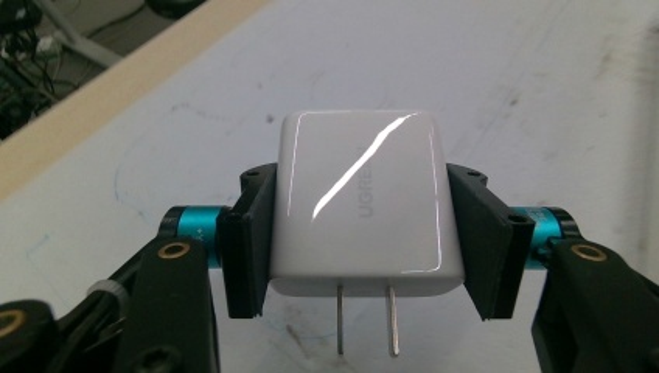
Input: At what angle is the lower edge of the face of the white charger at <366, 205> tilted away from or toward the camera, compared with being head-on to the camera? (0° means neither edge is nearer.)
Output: Toward the camera by 22°
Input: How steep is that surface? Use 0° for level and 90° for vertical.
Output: 6°
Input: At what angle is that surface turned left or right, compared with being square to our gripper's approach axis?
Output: Left by 4°
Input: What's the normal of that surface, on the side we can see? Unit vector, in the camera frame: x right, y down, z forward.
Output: (-0.05, -0.43, -0.90)
